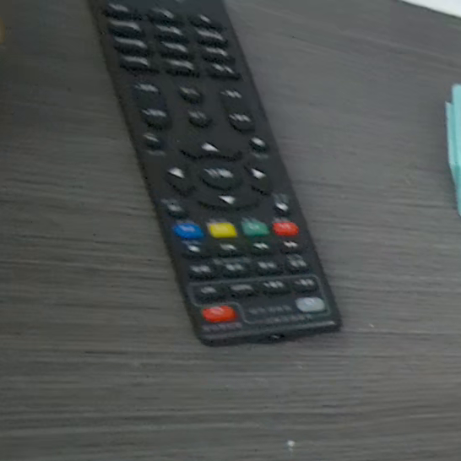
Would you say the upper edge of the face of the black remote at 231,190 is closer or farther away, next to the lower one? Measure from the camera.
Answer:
farther away
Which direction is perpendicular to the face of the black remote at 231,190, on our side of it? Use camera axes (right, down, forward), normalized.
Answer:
x=-0.14, y=-0.65, z=-0.75
